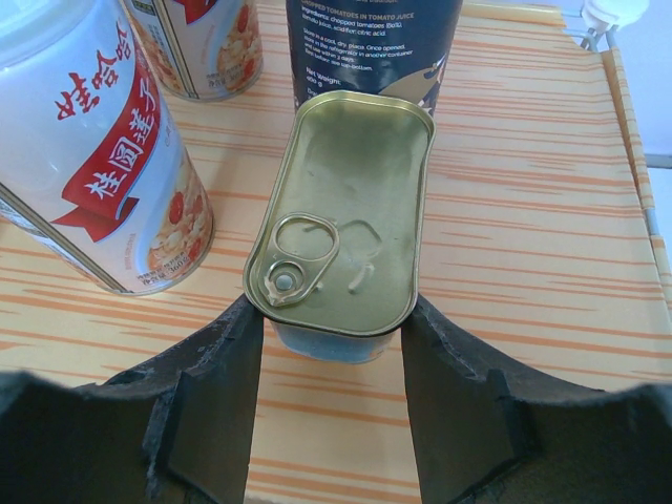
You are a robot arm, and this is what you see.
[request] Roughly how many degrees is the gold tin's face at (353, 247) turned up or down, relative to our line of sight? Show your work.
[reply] Normal (right, down, forward): (-0.01, -0.46, -0.89)
Result: up by 28 degrees
